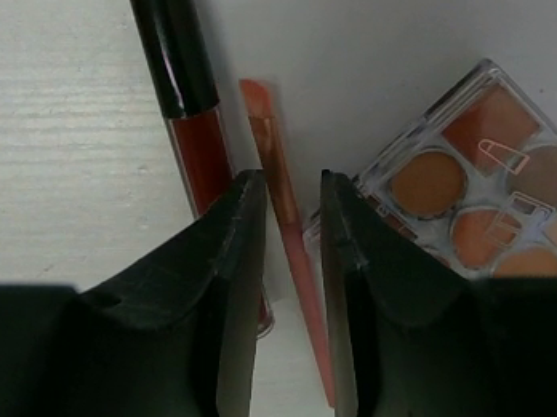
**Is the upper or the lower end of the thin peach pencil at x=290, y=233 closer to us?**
Upper.

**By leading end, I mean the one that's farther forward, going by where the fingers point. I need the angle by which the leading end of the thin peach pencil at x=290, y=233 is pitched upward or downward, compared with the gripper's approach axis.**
61 degrees up.

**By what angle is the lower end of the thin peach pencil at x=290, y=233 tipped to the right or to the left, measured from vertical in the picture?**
14 degrees right.

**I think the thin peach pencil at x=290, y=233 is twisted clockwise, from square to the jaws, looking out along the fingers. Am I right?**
No.

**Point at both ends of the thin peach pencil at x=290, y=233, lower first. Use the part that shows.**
x=333, y=405 and x=252, y=77

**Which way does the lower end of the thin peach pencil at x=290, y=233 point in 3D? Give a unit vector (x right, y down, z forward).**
[0.22, 0.85, 0.49]

